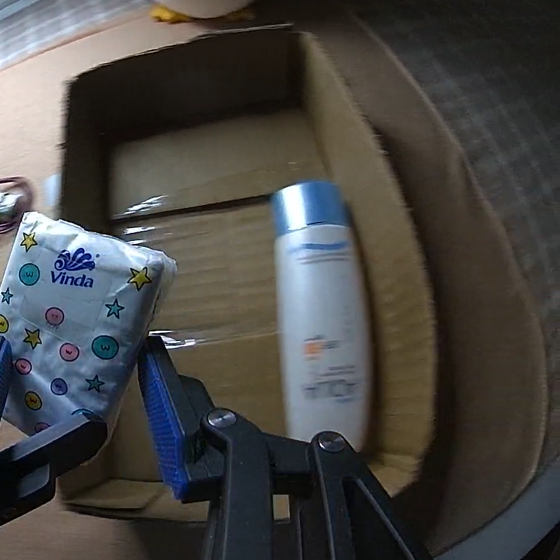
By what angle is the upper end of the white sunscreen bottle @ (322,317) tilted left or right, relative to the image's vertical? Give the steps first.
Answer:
Ends: upper (301,182); lower (323,453)
Result: 5 deg left
